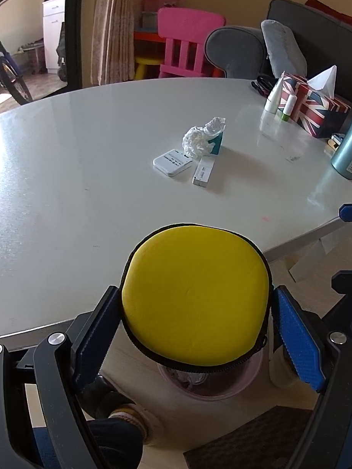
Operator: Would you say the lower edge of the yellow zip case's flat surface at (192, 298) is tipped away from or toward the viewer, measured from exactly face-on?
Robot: Toward.
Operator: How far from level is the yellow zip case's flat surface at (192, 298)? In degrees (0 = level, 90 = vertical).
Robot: 9°.
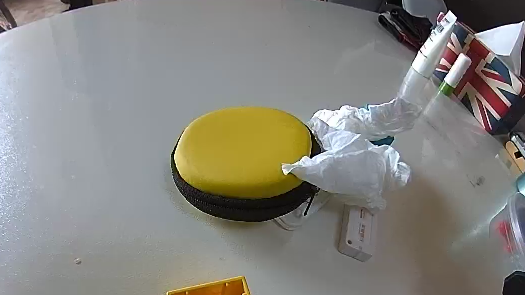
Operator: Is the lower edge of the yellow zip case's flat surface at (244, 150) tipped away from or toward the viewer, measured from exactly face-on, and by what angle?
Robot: 47° toward.
